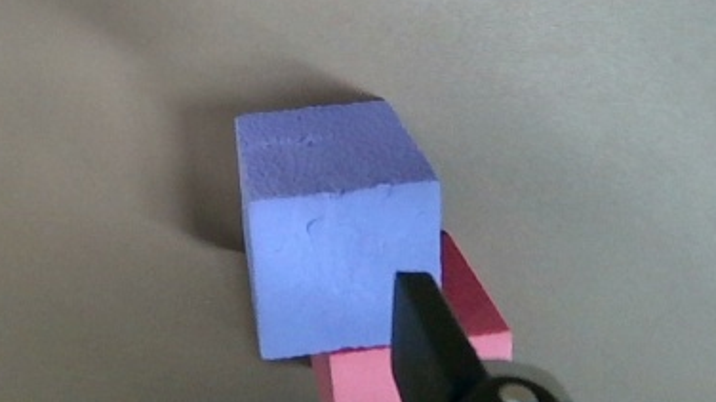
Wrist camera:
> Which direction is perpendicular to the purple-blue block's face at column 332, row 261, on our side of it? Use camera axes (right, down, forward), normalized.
(0.21, 0.48, -0.85)
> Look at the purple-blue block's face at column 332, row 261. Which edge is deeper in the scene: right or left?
The right edge
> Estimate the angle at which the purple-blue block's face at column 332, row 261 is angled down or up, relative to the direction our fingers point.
11° down
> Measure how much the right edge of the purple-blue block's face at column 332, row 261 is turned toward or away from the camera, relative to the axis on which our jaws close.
3° away from the camera
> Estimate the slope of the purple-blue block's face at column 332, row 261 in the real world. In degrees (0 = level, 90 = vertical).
1°
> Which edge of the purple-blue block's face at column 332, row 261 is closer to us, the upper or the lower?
The upper edge
